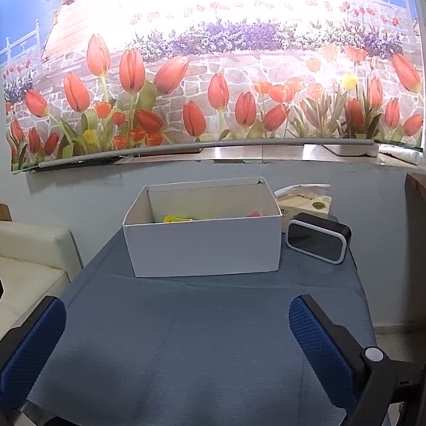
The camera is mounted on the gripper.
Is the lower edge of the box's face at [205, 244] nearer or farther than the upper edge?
Farther.
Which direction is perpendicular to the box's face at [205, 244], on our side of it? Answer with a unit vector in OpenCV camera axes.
[0.01, 0.45, -0.89]
